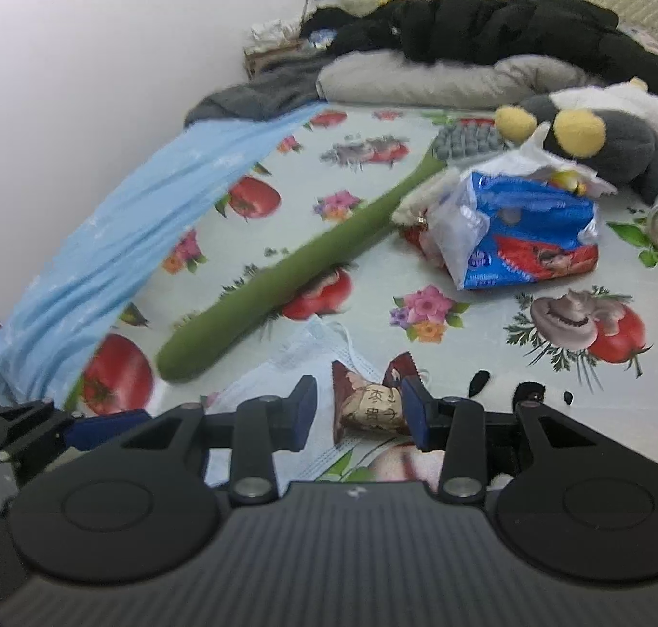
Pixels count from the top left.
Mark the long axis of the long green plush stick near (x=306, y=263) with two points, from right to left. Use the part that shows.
(x=458, y=156) and (x=162, y=379)
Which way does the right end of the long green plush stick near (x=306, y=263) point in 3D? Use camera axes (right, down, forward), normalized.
(0.73, -0.62, 0.29)
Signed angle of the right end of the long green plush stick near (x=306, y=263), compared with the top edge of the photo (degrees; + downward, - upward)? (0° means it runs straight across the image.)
-37
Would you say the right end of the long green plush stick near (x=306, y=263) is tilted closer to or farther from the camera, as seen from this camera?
Farther from the camera.
